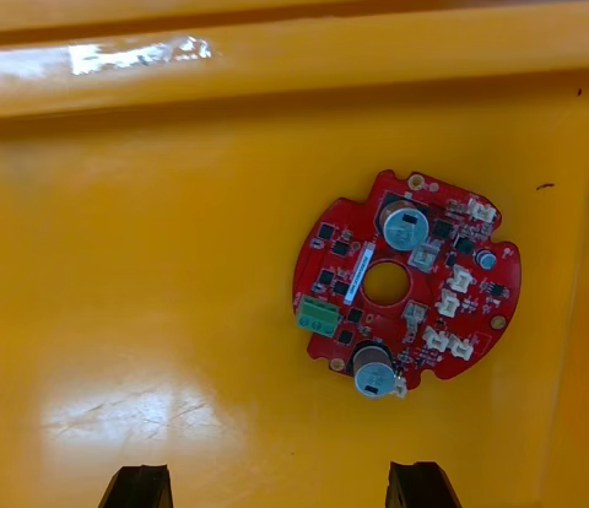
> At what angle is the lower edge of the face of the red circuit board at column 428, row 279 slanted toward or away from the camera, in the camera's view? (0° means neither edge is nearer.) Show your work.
Normal (right, down, forward): (-0.03, 0.30, -0.95)
Result: 21 deg away
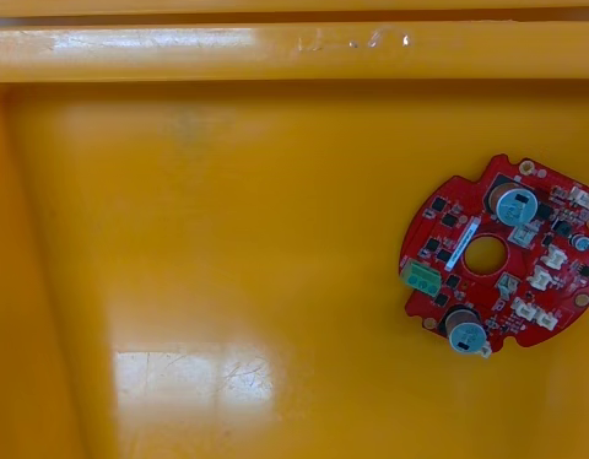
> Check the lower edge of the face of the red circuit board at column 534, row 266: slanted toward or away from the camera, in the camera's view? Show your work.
Normal (right, down, forward): (-0.14, 0.26, -0.95)
Result: Away
